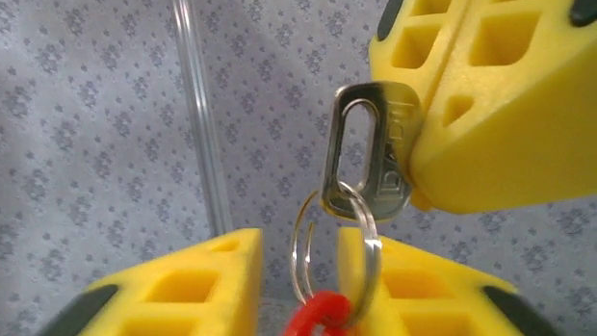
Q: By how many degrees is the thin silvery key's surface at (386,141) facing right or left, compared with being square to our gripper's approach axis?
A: Right by 24 deg.
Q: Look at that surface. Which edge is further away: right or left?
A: The right edge.
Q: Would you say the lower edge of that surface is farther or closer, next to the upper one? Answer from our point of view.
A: Farther.
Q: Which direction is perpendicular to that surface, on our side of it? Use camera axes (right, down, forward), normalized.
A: x=0.38, y=0.24, z=-0.89
